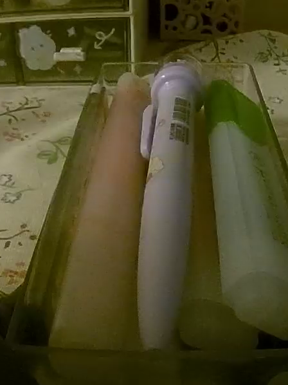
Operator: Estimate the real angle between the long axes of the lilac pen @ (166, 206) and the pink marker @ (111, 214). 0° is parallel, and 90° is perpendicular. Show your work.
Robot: Ends: upper (175, 61); lower (157, 350)
Axis, lower to upper (right, down, forward): (0.08, -0.66, 0.75)
Other ends: upper (134, 74); lower (93, 353)
Other axis, lower to upper: (0.05, -0.66, 0.75)
Result: 1 degree.
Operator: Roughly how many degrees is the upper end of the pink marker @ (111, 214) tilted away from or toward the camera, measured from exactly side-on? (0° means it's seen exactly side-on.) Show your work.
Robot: Ends: upper (134, 74); lower (93, 353)
Axis, lower to upper (right, down, forward): (0.05, -0.66, 0.75)
Result: 51 degrees away.
